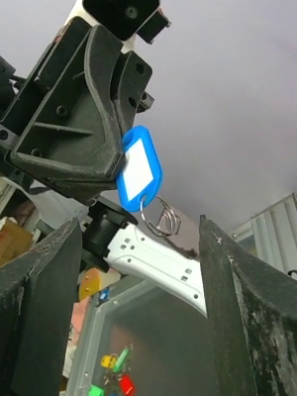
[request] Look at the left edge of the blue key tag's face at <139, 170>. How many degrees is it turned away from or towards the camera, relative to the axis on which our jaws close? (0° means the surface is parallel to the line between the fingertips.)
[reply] 41° away
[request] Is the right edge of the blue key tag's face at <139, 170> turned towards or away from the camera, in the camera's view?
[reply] towards
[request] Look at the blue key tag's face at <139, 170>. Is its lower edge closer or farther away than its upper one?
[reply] closer
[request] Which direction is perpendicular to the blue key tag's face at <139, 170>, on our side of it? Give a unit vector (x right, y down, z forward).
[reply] x=-0.68, y=-0.49, z=-0.55
